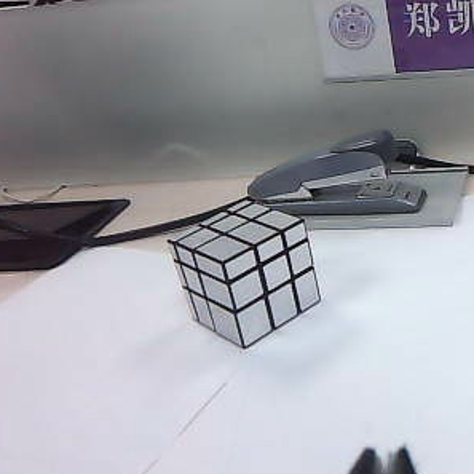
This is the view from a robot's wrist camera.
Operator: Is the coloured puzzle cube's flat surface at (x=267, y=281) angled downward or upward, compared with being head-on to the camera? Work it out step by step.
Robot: Normal (right, down, forward): (0.54, 0.24, -0.81)
Result: Down.
